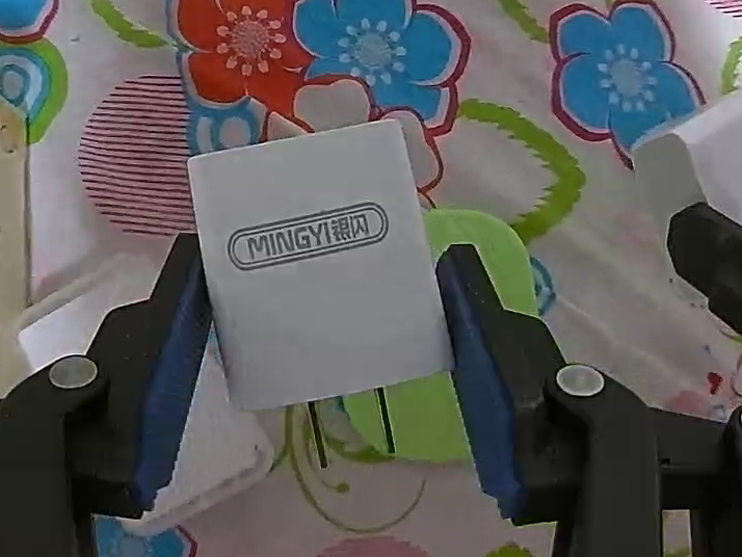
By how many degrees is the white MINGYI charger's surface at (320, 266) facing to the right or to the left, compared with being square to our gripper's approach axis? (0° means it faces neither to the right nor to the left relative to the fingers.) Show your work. Normal (right, down, forward): [0.10, 0.04, -0.99]
Fingers: [-0.08, -0.53, 0.84]
Result: 1° to the right.
